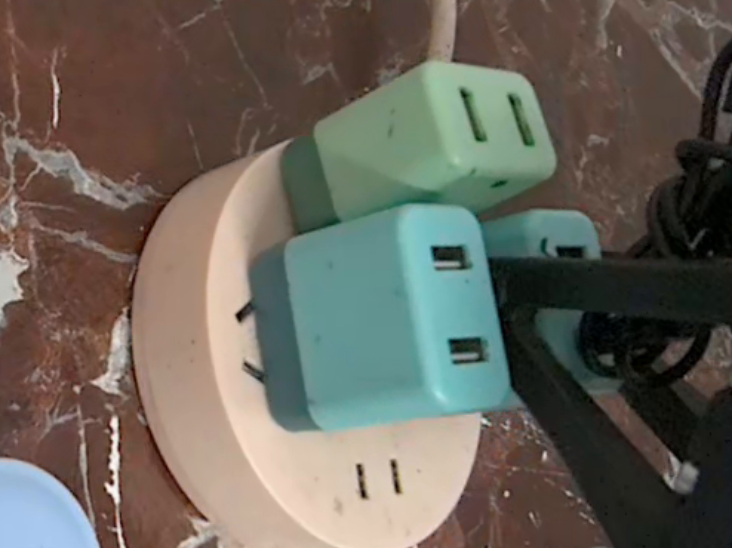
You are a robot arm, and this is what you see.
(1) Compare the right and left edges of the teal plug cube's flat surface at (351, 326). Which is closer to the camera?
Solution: right
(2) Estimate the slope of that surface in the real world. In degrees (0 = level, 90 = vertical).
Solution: 84°
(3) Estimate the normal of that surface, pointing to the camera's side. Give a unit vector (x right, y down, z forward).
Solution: (-0.53, 0.02, -0.85)
